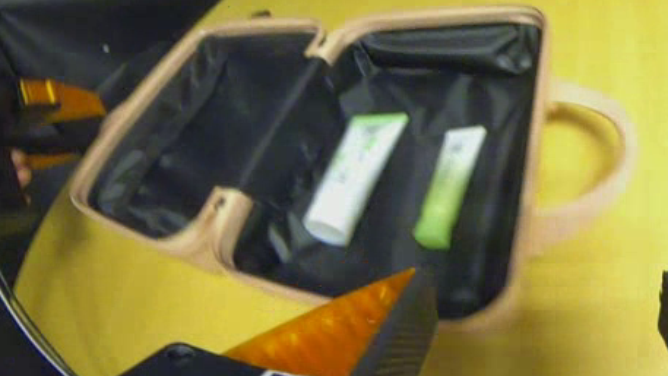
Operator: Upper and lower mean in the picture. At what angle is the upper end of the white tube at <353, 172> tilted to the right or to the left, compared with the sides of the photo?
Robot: Right by 28°
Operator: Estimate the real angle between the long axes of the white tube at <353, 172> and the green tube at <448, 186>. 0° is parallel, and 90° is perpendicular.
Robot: 5°
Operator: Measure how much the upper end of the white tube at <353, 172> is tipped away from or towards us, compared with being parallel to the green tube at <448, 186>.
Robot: Away by 5°
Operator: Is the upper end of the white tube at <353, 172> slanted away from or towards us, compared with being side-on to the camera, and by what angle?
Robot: Away by 31°
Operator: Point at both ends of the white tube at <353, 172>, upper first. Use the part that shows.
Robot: <389, 107> and <319, 239>
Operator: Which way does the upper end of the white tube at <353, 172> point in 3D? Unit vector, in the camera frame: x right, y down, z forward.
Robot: x=0.40, y=-0.80, z=0.45
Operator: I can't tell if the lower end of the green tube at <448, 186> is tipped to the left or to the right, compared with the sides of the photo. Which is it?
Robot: Left
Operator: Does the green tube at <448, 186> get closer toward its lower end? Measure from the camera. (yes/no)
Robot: Yes
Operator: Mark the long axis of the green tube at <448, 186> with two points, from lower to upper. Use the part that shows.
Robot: <427, 248> and <470, 124>
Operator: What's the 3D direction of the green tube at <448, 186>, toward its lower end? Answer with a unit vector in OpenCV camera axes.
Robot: x=-0.40, y=0.84, z=-0.38
